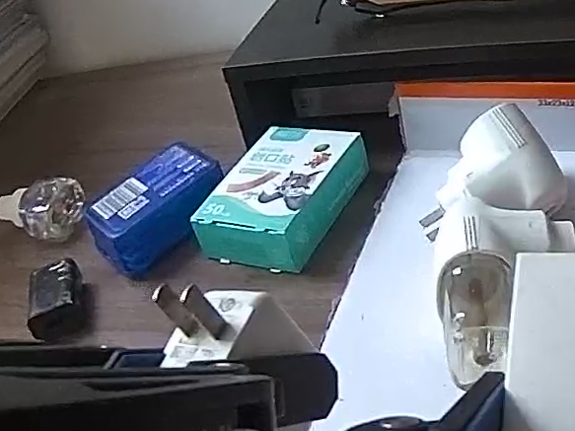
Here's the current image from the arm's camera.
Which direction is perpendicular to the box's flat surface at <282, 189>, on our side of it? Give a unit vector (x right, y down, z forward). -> x=-0.26, y=-0.78, z=-0.57
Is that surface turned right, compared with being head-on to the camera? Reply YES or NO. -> NO
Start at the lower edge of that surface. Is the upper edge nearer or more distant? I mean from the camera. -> more distant
